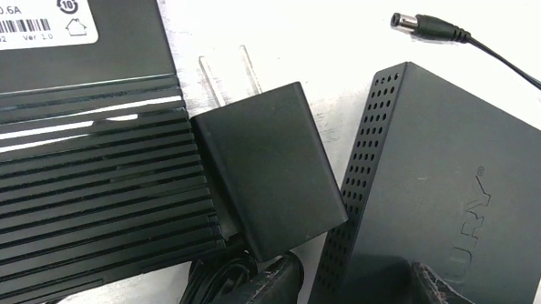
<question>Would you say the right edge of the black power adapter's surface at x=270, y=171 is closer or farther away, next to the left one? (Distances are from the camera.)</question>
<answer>Farther away.</answer>
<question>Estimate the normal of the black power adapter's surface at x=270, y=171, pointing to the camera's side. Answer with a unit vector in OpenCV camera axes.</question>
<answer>(0.21, 0.00, -0.98)</answer>
